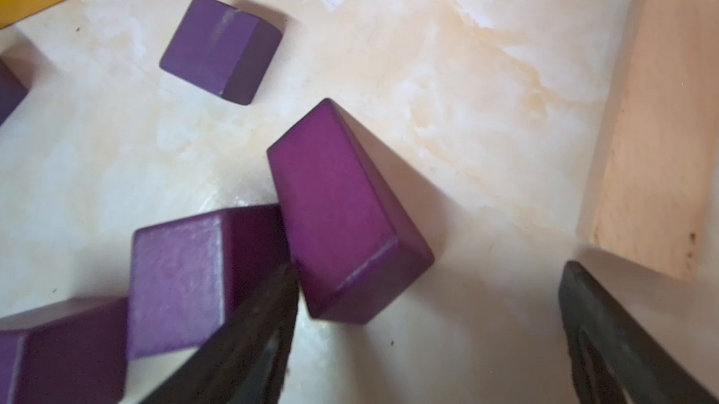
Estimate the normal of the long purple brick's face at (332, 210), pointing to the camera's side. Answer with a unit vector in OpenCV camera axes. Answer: [-0.52, -0.21, -0.83]
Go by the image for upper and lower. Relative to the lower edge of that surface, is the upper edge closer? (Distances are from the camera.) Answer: No
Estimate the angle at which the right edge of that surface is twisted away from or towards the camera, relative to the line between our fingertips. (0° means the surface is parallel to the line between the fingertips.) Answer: Towards the camera by 22 degrees
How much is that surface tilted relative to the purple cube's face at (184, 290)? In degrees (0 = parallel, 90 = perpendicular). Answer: 19 degrees
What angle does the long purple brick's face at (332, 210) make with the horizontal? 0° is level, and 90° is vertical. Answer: 19 degrees
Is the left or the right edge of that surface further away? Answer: The left edge
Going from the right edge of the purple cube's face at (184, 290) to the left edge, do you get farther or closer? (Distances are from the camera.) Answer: Farther
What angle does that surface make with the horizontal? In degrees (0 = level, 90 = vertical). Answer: 1 degree
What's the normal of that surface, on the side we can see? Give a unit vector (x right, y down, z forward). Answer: [-0.33, 0.04, -0.94]
